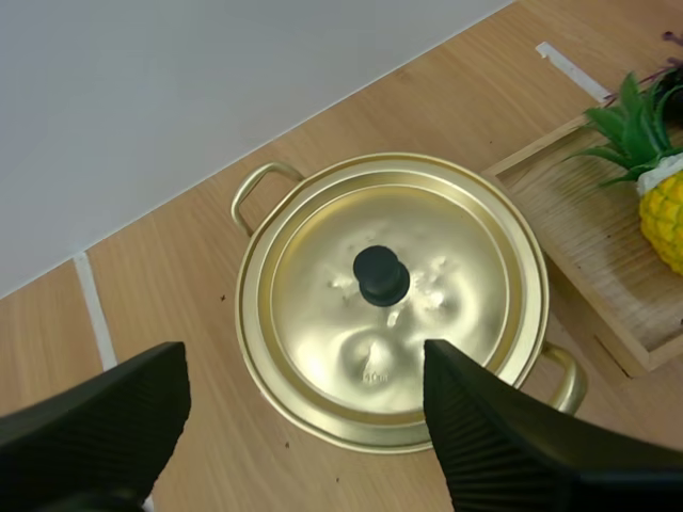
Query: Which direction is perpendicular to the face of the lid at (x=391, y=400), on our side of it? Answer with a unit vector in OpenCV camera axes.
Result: (-0.24, -0.37, -0.90)
